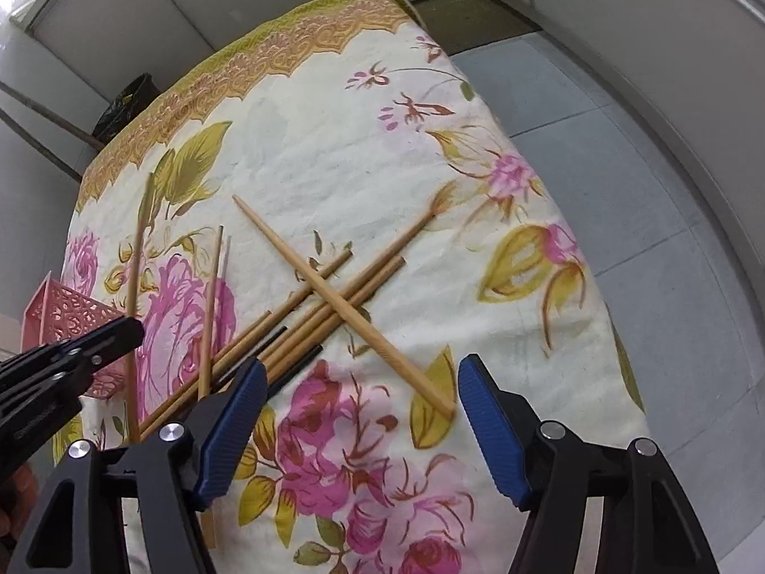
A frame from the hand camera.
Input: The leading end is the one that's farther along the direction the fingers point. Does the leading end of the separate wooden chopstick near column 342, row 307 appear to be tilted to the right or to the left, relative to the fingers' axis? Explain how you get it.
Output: Ends: left column 233, row 195; right column 454, row 415
Axis, right to left (right, down, forward): x=-0.67, y=-0.58, z=0.46
Fingers: x=-0.06, y=-0.29, z=0.96
Result: left
